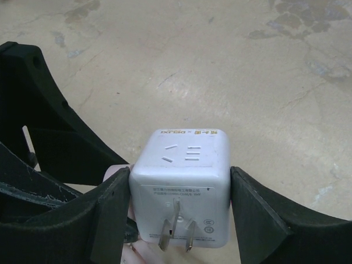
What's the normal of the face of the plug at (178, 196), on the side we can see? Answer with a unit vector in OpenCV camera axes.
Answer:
(-0.13, 0.35, -0.93)
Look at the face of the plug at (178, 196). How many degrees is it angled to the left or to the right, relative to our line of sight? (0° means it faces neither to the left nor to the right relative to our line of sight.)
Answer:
8° to the left
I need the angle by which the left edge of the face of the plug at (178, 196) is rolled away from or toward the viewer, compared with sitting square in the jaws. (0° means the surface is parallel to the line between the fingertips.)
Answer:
6° away from the viewer
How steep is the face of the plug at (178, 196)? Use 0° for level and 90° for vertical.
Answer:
39°
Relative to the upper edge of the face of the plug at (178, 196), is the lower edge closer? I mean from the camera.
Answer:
no
